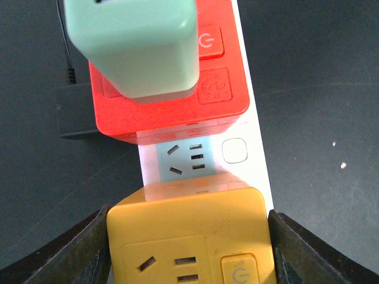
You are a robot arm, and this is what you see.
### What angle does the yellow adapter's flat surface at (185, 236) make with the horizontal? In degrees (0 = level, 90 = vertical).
0 degrees

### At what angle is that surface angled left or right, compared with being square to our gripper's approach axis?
0 degrees

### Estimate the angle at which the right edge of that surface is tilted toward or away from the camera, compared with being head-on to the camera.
2 degrees toward the camera

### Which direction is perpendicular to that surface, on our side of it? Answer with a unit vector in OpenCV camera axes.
x=-0.02, y=-0.07, z=-1.00

